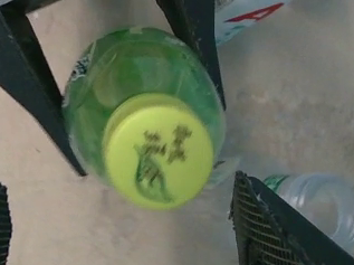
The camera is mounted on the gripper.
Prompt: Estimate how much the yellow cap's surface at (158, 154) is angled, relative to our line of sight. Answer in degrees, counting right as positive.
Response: 12

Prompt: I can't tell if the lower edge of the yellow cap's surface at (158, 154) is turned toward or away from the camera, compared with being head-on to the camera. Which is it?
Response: Away from the camera

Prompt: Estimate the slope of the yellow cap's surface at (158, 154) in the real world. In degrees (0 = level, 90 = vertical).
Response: 30°

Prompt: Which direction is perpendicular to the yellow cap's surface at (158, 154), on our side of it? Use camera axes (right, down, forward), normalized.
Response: [0.23, 0.40, -0.89]

